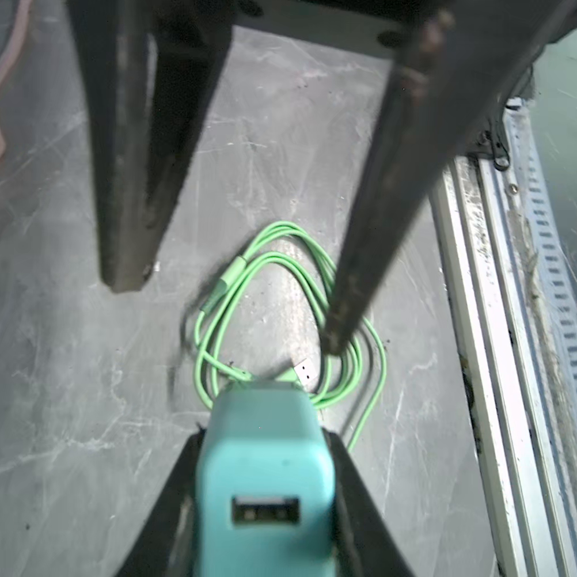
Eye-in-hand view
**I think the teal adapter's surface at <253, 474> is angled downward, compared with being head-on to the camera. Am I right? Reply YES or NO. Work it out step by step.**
Normal (right, down, forward): x=0.10, y=0.14, z=-0.98
Result: YES

